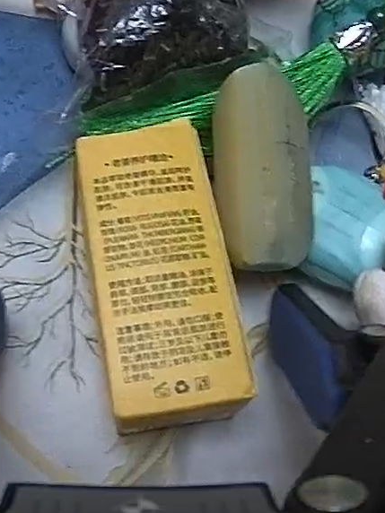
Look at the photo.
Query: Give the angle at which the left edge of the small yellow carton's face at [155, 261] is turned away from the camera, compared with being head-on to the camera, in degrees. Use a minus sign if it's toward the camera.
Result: -3
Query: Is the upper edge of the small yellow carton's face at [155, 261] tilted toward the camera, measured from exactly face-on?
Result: No.
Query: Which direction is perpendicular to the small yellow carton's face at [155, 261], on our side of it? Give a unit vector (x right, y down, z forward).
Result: (0.10, -0.36, -0.93)
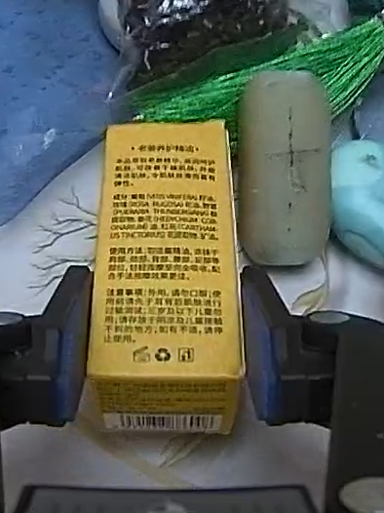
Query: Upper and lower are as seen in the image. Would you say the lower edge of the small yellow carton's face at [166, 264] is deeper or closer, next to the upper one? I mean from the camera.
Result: Closer.
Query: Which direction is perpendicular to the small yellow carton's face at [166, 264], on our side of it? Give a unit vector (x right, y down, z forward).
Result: (0.05, -0.54, -0.84)
